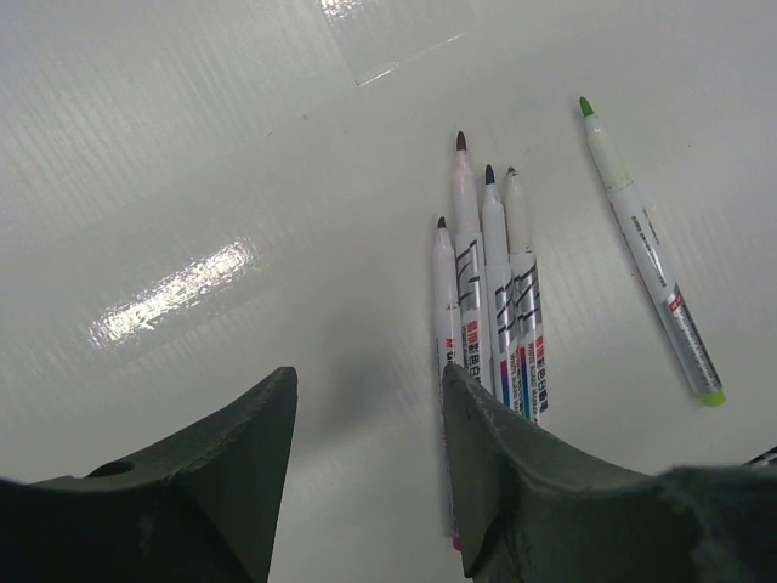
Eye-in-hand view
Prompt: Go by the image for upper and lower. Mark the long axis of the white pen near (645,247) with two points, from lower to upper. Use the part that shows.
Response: (714,406) and (579,98)

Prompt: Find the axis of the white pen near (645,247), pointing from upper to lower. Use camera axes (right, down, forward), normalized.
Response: x=0.48, y=0.86, z=0.16

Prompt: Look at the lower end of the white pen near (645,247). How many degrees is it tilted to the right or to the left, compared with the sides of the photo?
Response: 24 degrees to the right

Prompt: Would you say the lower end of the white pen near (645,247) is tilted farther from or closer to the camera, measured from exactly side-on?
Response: farther from the camera

